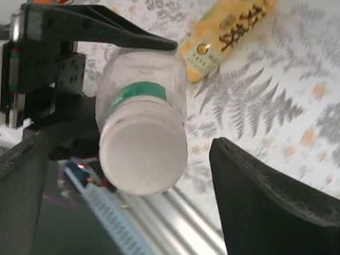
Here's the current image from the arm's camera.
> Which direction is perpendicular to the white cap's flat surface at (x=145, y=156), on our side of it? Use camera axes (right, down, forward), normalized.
x=0.04, y=0.29, z=-0.96
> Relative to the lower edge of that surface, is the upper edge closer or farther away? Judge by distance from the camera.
Closer
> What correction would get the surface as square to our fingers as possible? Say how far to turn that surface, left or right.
Turn it 3 deg right
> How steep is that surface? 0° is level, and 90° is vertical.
46 deg
